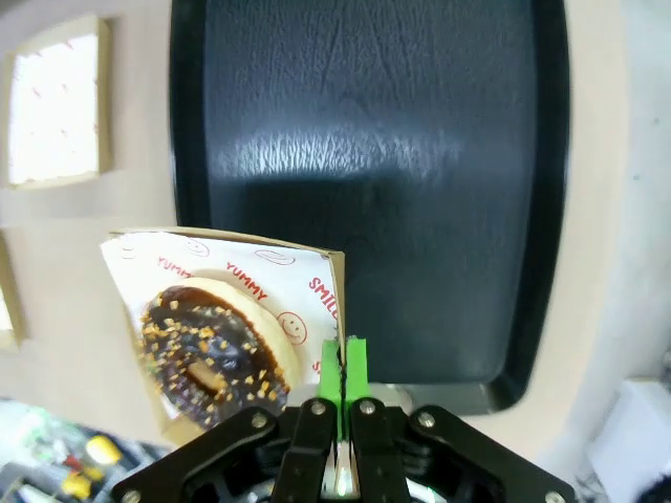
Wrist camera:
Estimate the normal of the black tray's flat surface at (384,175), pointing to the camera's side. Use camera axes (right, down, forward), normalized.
[-0.06, 0.29, -0.95]
